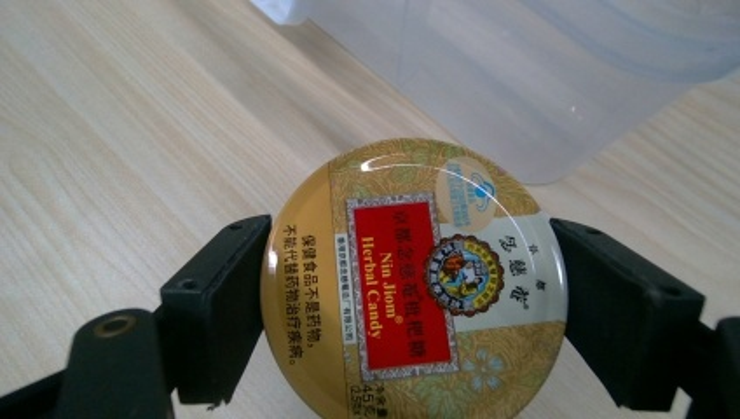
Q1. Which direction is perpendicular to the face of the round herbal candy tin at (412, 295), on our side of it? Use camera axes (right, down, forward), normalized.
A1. x=0.00, y=-0.19, z=-0.98

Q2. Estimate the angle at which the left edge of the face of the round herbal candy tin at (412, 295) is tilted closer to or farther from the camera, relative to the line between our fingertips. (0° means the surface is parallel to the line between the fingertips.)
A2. farther by 1°

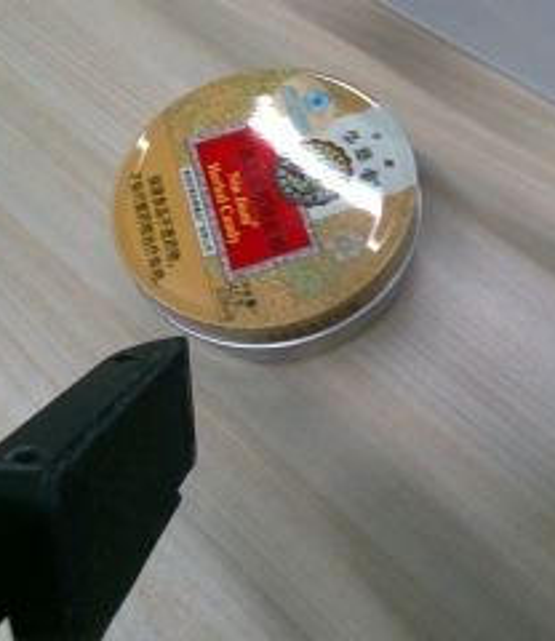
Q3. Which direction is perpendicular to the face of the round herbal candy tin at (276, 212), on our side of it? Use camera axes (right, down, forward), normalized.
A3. x=-0.19, y=-0.36, z=-0.91

